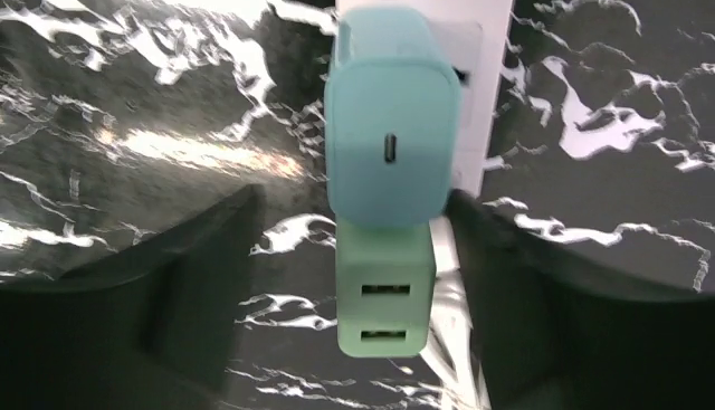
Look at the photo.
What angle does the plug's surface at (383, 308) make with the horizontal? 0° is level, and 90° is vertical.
5 degrees
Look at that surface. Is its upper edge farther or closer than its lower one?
closer
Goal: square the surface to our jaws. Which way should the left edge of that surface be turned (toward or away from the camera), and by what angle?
turn it toward the camera by 3 degrees
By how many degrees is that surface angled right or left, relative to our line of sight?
left by 1 degree
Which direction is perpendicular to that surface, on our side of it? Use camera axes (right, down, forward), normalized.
[-0.06, 0.57, -0.82]
